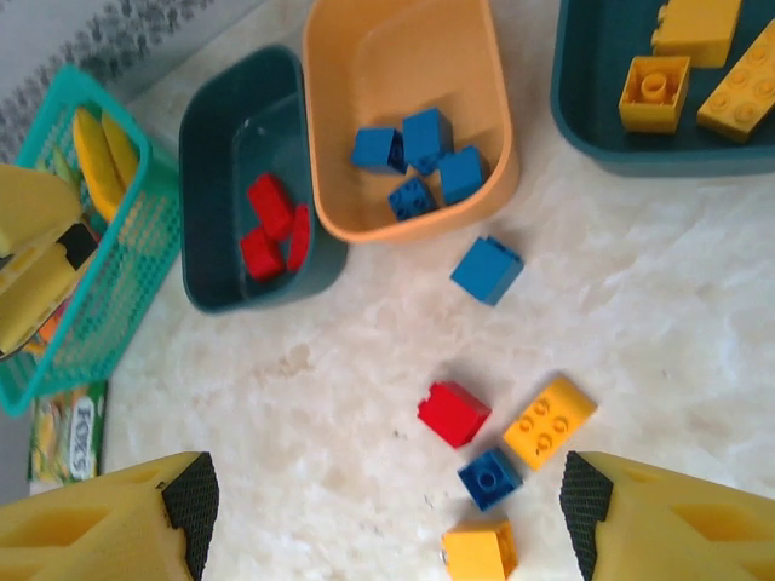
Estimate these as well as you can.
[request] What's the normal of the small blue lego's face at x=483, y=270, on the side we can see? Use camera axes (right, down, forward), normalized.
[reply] (-0.48, -0.16, -0.86)
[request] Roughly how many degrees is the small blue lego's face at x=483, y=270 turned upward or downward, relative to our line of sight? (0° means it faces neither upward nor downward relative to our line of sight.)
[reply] up by 12 deg
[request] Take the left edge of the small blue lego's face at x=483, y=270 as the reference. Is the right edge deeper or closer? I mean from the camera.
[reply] closer
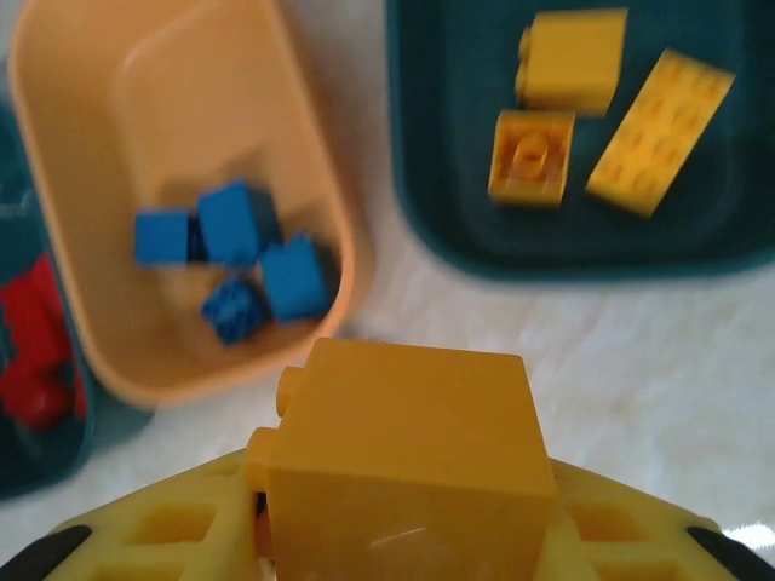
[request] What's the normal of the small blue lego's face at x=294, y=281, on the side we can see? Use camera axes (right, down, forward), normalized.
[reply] (-0.28, 0.00, -0.96)
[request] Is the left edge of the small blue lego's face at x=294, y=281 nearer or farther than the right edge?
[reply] farther
